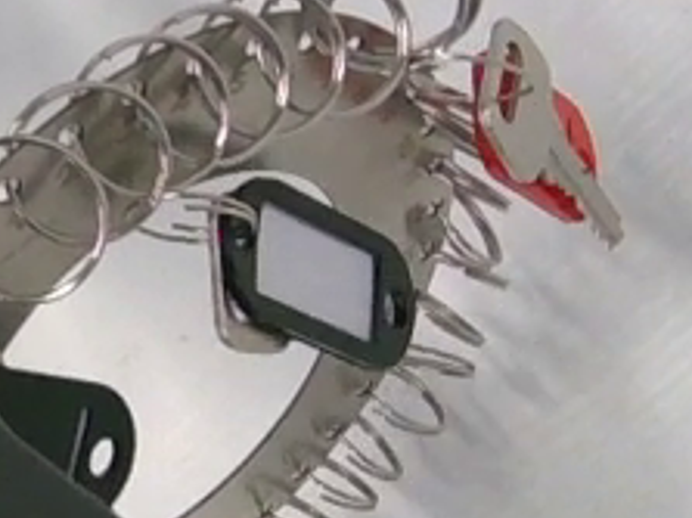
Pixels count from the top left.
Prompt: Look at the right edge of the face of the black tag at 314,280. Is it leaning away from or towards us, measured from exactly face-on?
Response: Away from us.

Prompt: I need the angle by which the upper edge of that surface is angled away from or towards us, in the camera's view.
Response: Towards us by 4°.

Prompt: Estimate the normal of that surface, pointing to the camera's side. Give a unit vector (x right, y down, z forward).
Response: [0.72, 0.04, -0.69]

